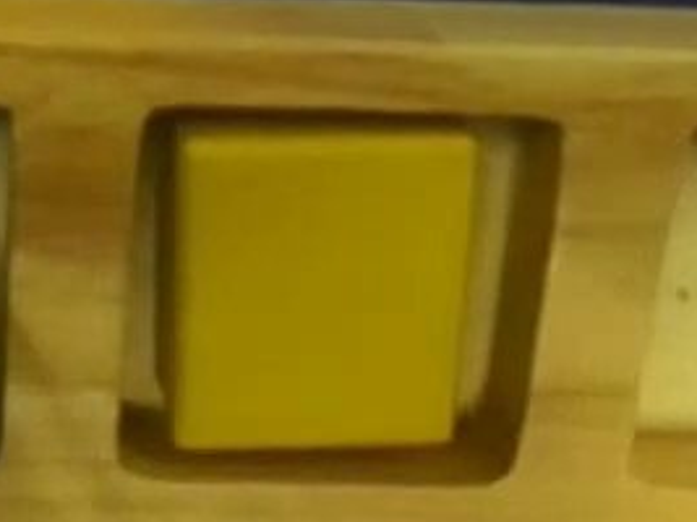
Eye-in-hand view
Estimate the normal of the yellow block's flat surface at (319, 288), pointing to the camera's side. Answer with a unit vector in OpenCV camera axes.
x=0.16, y=0.48, z=-0.86
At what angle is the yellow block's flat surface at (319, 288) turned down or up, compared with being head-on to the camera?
Down by 30°
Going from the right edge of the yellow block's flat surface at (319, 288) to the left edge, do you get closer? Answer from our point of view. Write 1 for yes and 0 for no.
1
